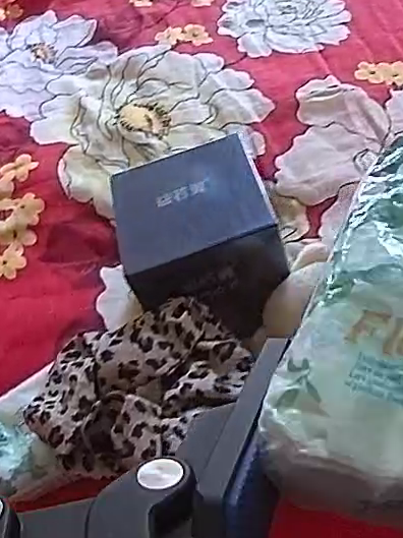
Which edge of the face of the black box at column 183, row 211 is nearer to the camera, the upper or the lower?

lower

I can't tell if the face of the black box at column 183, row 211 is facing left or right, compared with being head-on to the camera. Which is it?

left

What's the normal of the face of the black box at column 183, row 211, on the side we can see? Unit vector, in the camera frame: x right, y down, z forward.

x=-0.26, y=-0.61, z=-0.75

